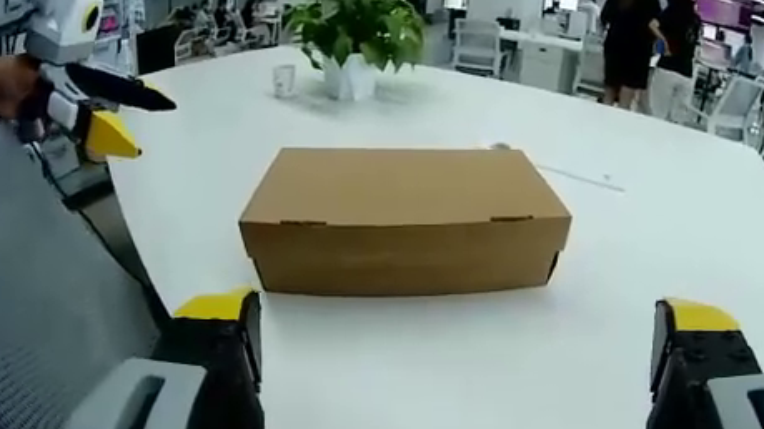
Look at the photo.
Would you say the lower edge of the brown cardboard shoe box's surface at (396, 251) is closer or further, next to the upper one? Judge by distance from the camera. further
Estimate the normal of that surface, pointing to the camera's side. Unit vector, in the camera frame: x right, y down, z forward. x=-0.01, y=0.58, z=-0.81
